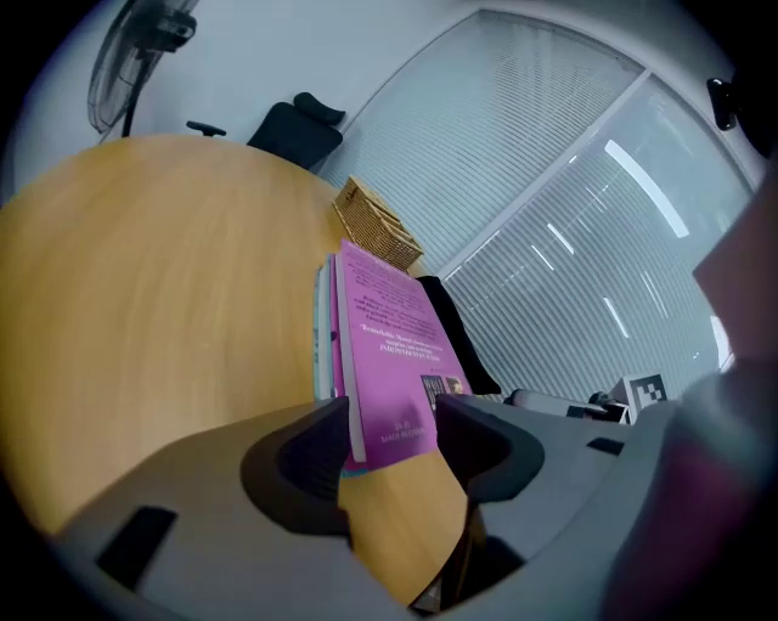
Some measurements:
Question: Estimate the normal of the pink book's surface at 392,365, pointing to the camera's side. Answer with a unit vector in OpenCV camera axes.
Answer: x=0.62, y=-0.60, z=-0.51

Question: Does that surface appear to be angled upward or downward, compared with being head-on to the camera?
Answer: up

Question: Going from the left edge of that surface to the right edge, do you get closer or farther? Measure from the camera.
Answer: farther

